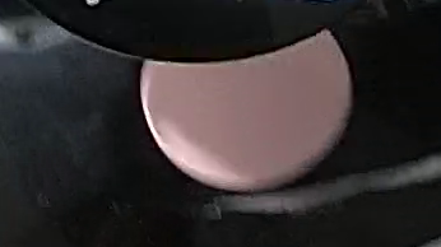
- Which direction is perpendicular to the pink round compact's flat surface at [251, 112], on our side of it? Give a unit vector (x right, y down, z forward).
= [0.08, 0.07, -0.99]
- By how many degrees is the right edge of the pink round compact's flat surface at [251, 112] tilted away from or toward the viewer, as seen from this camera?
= 7 deg away.
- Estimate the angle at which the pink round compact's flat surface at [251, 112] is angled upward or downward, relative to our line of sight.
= 3 deg down.
